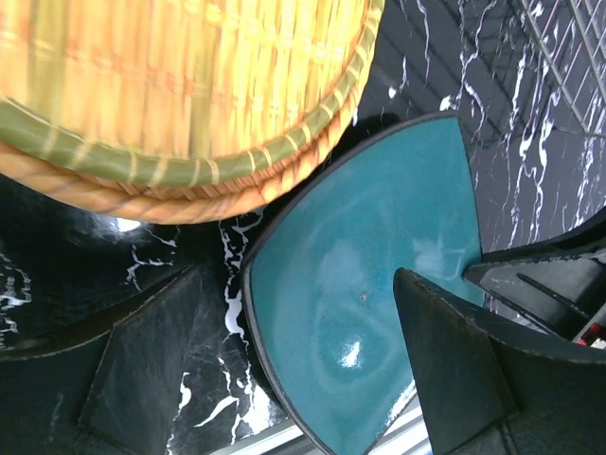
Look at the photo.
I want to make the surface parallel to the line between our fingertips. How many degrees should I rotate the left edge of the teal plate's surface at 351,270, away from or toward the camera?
turn it 35 deg away from the camera

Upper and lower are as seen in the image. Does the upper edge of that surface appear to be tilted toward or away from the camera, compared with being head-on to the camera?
toward the camera

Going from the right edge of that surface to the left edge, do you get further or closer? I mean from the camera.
closer

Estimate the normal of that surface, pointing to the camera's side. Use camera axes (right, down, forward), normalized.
[0.56, 0.20, -0.80]

